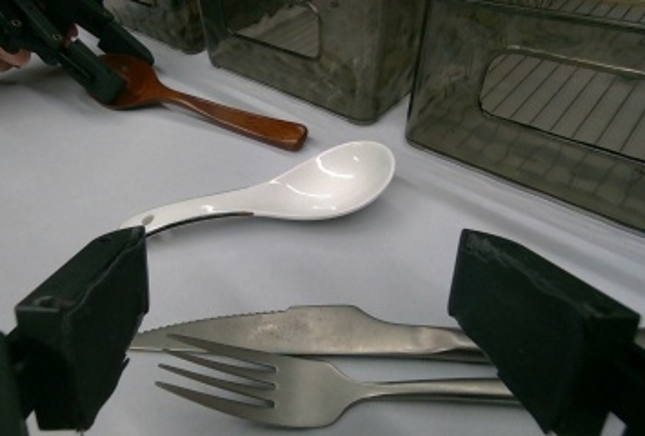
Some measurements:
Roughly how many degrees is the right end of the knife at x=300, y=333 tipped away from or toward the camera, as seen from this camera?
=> 5 degrees toward
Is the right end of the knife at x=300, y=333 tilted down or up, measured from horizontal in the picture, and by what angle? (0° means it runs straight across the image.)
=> 2 degrees down
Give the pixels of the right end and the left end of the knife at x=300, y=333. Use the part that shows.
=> x=484, y=340 and x=132, y=327
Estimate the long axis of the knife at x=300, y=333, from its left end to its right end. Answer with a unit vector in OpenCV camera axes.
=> [1.00, -0.01, -0.02]
